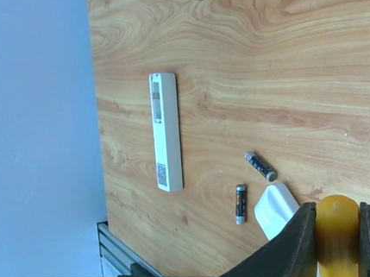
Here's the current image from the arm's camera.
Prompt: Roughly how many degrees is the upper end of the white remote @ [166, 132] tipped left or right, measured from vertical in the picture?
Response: Left by 4 degrees

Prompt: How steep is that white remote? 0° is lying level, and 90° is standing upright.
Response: 0 degrees

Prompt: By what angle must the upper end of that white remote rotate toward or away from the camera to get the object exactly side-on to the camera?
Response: Turn it away from the camera by 4 degrees

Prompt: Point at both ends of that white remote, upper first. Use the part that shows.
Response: [161, 72] and [170, 191]

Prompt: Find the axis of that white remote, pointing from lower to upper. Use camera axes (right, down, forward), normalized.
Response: [-0.05, -1.00, -0.08]

